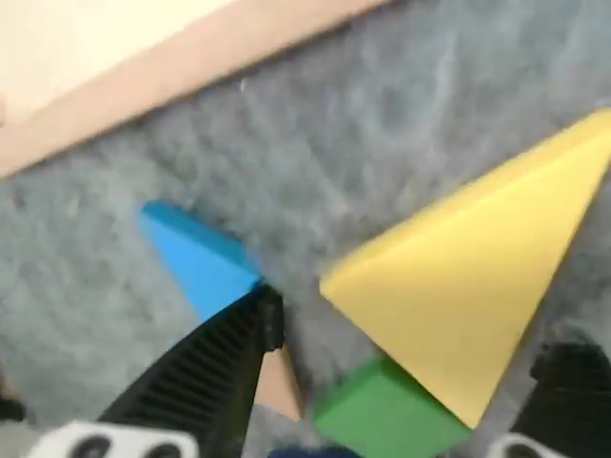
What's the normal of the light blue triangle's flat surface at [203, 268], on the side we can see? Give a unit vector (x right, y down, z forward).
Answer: x=-0.26, y=0.55, z=-0.80
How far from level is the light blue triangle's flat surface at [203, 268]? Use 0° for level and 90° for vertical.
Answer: 0 degrees
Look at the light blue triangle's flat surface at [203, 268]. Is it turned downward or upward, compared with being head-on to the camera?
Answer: Down
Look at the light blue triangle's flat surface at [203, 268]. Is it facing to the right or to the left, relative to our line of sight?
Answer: Left
